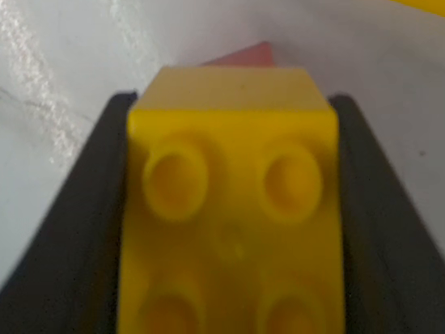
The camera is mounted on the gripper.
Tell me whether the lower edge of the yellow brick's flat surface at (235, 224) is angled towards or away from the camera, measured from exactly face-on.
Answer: Away from the camera.
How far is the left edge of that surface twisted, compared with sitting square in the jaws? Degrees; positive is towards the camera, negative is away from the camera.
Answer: 0
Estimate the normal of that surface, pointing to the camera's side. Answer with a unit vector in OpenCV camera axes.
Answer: [-0.01, 0.30, -0.96]
